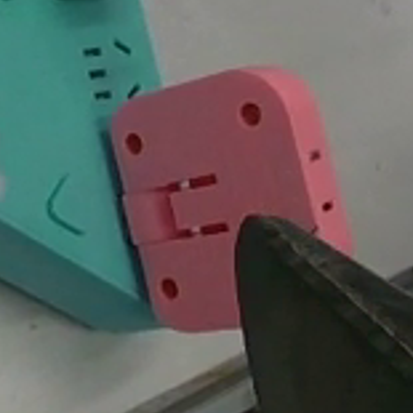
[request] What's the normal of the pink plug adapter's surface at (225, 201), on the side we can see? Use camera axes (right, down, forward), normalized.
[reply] [-0.51, 0.15, -0.85]
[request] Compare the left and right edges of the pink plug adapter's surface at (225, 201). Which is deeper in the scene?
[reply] Left.
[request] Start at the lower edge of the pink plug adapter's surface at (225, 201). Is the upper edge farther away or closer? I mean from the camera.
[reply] Closer.
